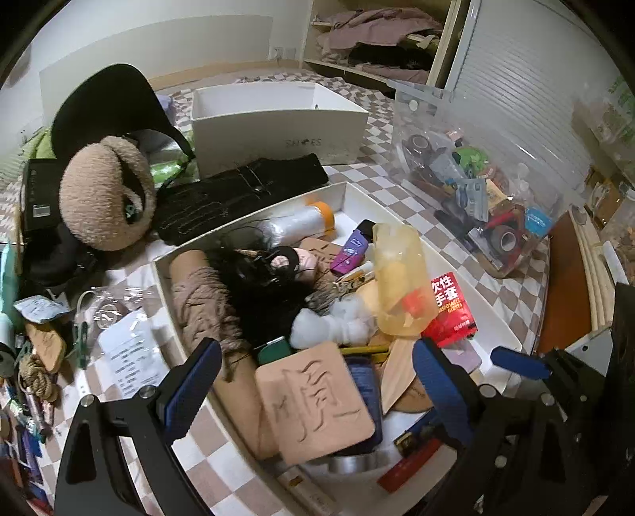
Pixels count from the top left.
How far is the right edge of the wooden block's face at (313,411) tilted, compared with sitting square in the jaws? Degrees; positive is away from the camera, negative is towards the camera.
-8
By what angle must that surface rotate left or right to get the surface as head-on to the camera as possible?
Turn it 7° right
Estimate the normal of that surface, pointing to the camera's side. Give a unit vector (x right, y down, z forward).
[-0.11, -0.61, -0.79]
